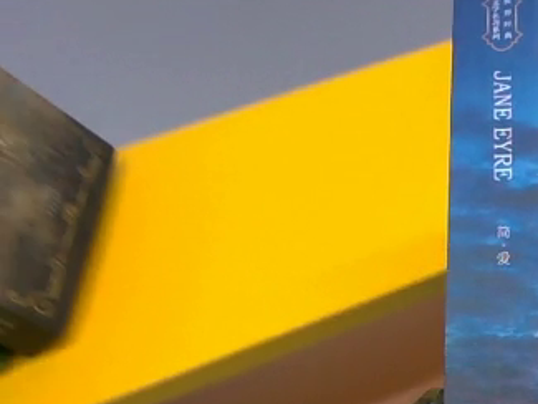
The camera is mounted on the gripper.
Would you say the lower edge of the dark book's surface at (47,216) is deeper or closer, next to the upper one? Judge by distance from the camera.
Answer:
closer
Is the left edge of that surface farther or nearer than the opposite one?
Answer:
nearer
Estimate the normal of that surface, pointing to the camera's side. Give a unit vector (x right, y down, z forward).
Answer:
x=0.75, y=-0.52, z=-0.42
